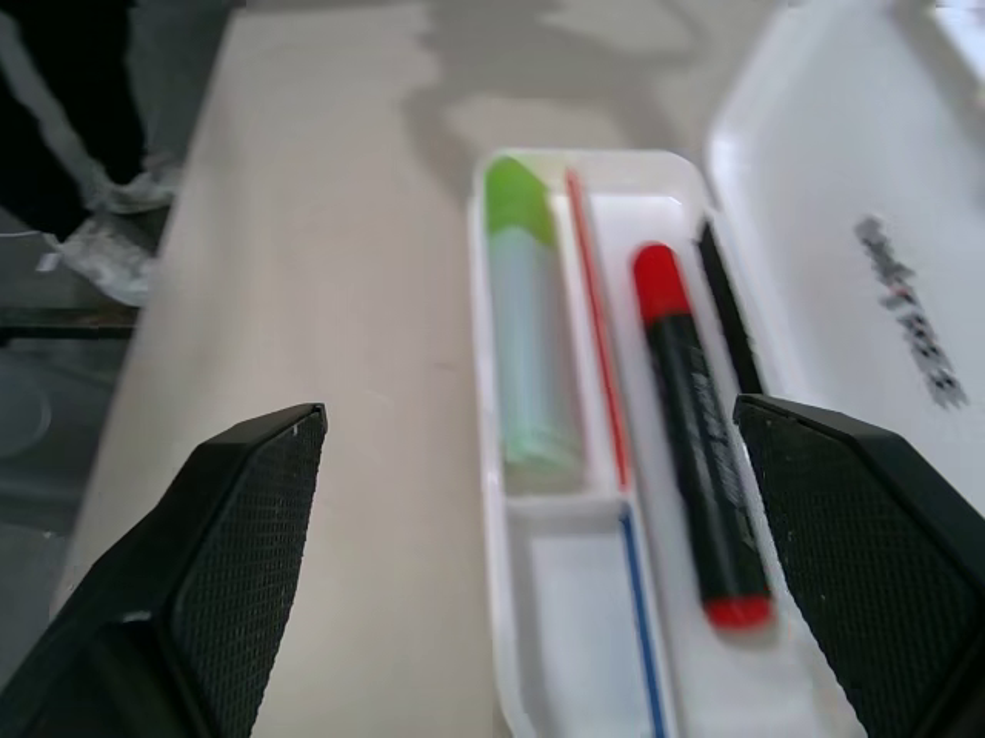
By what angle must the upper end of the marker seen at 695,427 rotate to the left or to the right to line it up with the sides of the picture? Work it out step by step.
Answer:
Ends: upper 648,244; lower 745,629
Result: Turn it to the right by 14 deg.
